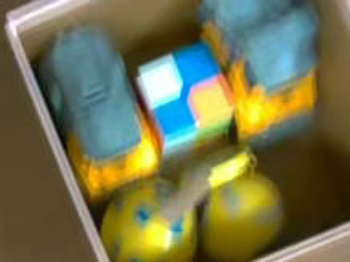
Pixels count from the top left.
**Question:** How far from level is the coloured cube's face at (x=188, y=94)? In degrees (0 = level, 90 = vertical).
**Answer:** 0 deg

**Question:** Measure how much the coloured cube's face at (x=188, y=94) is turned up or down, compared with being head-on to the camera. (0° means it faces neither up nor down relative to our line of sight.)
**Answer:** up by 22 deg

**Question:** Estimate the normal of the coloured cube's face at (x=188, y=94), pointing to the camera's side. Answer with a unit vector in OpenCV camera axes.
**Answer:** x=0.09, y=-0.31, z=-0.95

